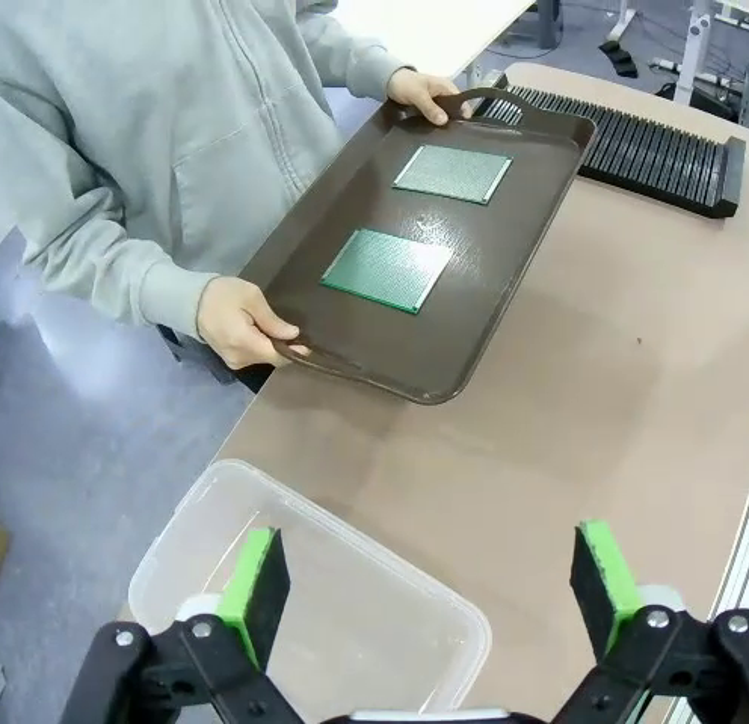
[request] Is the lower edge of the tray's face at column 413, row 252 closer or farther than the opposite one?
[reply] Closer.
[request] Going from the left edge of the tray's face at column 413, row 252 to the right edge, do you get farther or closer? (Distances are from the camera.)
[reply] Closer.
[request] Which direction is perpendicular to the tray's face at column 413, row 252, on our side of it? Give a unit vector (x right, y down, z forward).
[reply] [-0.32, -0.49, -0.81]
